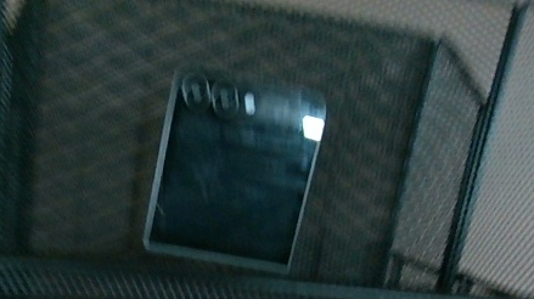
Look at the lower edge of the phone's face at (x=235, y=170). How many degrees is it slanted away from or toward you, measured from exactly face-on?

1 deg toward

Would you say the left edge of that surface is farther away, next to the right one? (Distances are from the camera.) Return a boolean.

false

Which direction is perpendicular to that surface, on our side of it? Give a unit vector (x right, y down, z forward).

[0.29, -0.06, -0.96]

